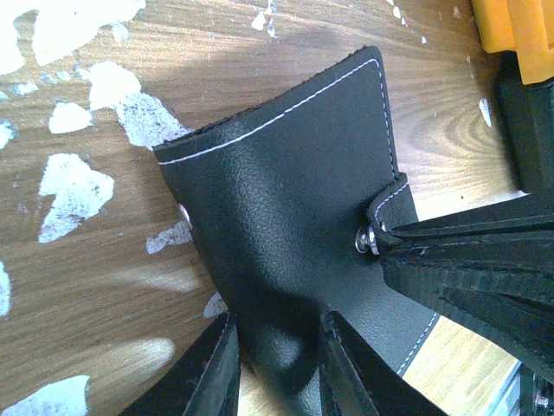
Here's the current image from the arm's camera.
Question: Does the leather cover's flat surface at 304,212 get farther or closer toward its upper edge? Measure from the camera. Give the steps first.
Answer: Normal (right, down, forward): (0.65, 0.12, -0.75)
Result: Closer.

